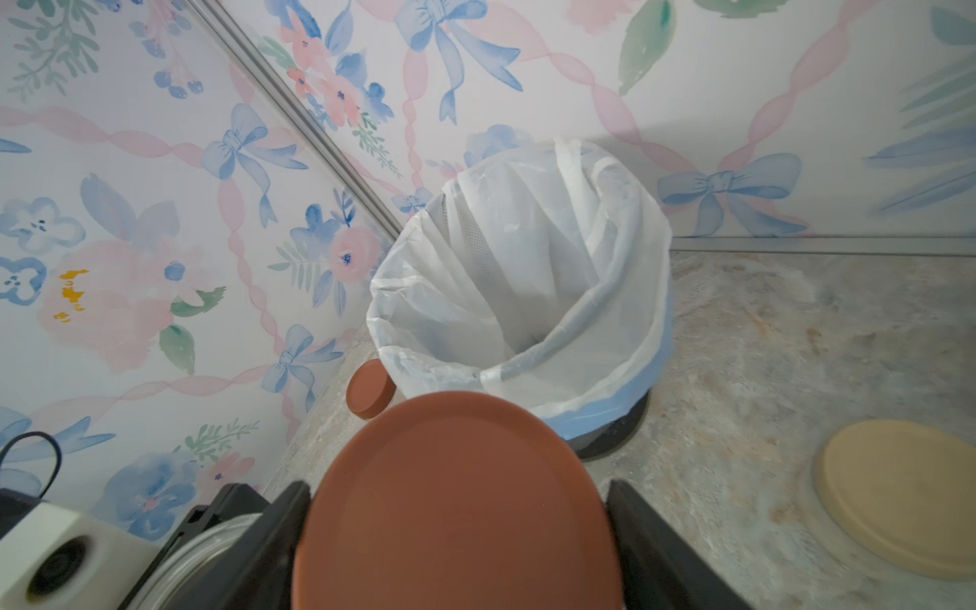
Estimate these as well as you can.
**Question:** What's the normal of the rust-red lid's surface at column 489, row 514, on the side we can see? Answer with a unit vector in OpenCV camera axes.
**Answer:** x=0.09, y=-0.55, z=-0.83

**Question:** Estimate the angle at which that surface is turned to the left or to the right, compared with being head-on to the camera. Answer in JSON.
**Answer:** {"direction": "right", "degrees": 6}

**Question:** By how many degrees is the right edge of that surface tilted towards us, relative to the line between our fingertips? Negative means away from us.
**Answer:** -2

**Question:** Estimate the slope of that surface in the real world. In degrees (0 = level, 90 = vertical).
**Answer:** 32°

